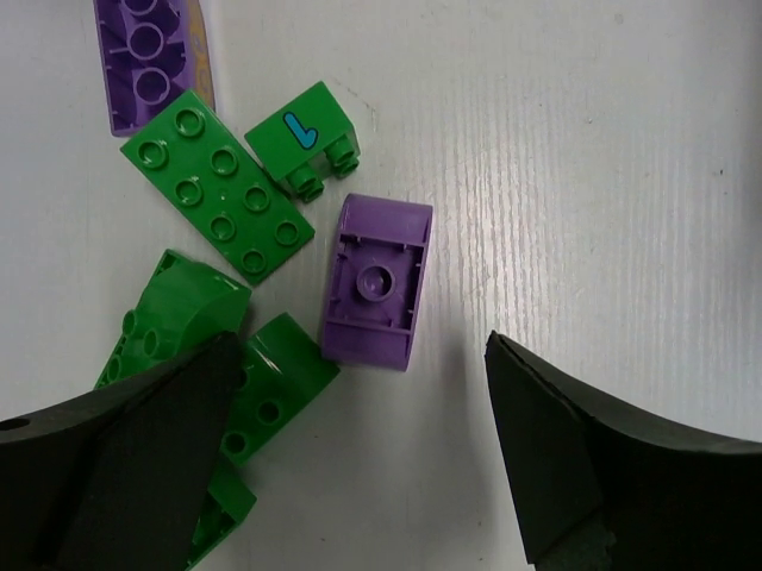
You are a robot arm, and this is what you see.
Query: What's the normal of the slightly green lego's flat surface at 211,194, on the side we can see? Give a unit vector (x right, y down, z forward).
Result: x=0.20, y=0.25, z=-0.95
